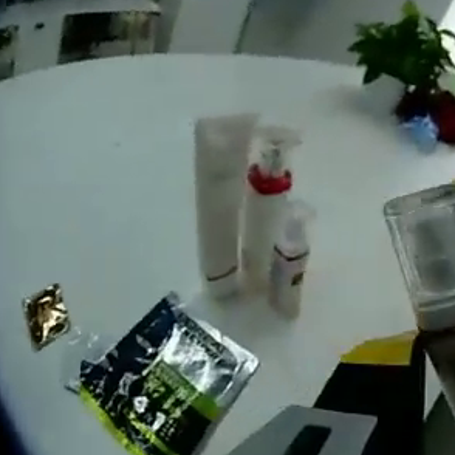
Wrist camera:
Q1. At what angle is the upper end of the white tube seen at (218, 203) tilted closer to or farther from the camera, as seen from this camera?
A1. closer to the camera by 37 deg

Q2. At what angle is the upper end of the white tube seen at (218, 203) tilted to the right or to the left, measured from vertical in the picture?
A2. to the right by 2 deg

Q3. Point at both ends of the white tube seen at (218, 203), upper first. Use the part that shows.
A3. (228, 110) and (221, 296)

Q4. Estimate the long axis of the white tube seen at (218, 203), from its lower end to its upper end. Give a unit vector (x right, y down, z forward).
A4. x=0.03, y=-0.79, z=-0.61

